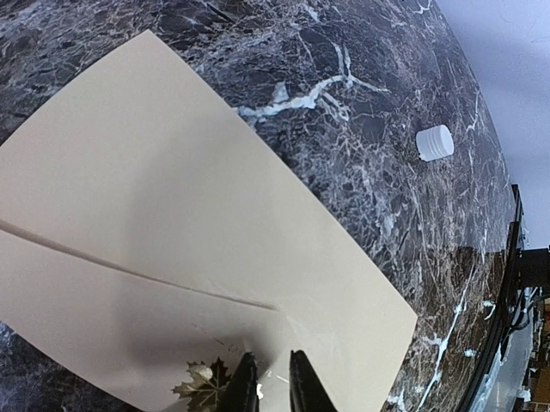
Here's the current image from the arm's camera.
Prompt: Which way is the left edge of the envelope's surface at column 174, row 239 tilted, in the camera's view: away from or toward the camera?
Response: Toward

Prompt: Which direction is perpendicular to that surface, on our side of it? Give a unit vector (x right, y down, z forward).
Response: x=0.57, y=-0.15, z=-0.81

